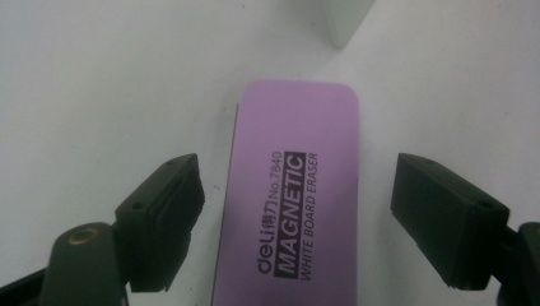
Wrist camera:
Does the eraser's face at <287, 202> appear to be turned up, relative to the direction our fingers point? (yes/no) Yes.
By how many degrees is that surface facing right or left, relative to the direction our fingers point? 3° left.
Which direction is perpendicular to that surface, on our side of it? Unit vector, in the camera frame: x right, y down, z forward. (-0.04, -0.30, -0.95)
